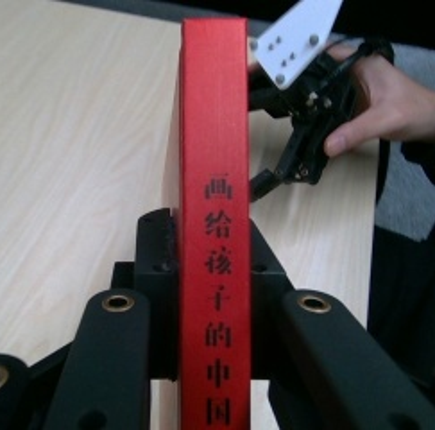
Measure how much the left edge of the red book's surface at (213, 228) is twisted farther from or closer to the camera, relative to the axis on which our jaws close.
closer by 2 degrees
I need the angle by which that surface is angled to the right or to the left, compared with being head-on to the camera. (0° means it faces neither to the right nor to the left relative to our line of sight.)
right by 10 degrees
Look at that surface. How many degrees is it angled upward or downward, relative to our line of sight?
up by 5 degrees
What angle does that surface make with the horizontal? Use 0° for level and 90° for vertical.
27 degrees
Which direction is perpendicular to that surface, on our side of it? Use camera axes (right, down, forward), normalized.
(0.18, -0.11, -0.98)
